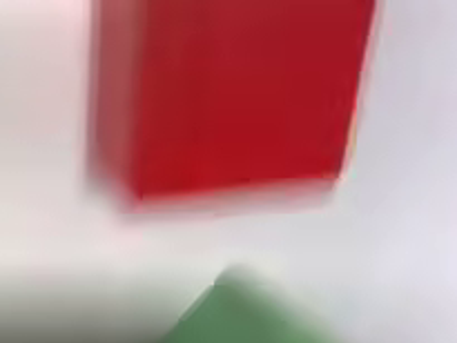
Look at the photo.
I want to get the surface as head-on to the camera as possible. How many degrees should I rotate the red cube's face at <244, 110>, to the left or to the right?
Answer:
turn it to the left by 17°
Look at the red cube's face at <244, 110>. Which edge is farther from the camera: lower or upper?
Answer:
the lower edge
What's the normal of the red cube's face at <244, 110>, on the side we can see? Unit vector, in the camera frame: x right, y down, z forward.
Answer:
x=0.28, y=0.23, z=-0.93
